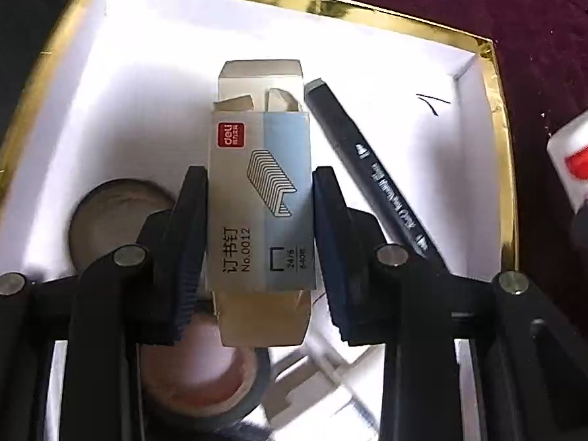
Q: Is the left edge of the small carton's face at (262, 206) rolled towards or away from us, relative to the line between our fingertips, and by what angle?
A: 0 degrees
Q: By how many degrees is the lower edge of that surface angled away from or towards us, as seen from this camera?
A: Towards by 9 degrees
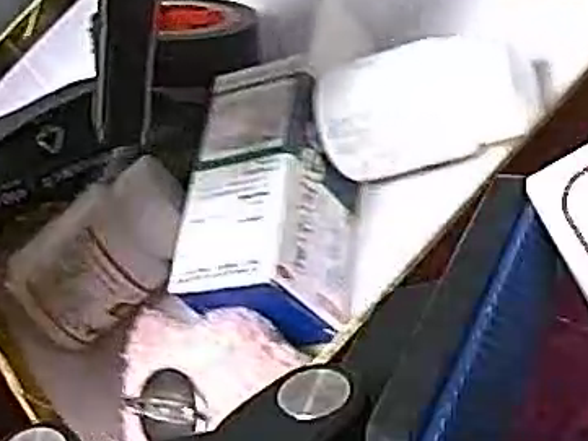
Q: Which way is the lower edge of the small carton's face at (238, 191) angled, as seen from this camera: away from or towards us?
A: Towards
